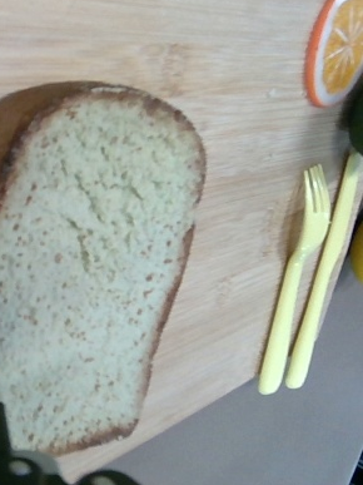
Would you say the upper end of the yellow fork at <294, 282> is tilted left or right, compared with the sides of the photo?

Right

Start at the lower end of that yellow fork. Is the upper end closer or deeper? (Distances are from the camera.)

Closer

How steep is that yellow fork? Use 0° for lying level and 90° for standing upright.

3 degrees

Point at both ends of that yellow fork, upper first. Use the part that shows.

<327, 166> and <262, 393>

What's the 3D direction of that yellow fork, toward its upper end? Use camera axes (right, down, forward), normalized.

[0.11, -0.89, -0.45]

